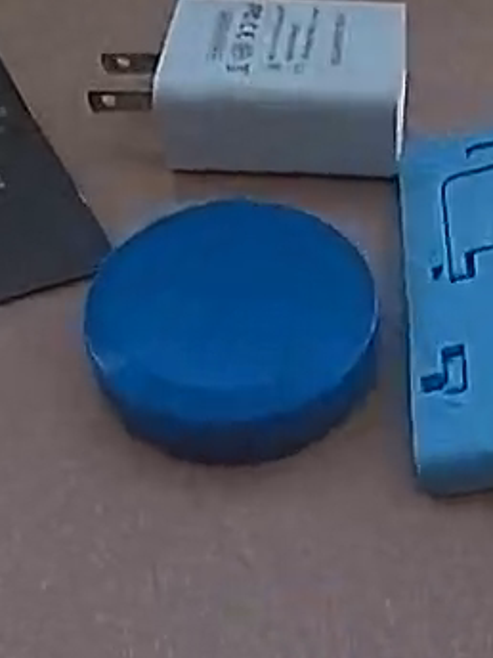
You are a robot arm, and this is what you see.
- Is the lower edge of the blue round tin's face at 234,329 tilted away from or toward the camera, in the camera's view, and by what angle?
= Toward by 38°.
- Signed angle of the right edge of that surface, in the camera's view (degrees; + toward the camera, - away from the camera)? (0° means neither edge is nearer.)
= 8
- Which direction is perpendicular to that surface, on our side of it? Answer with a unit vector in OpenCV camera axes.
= (-0.09, -0.61, -0.79)
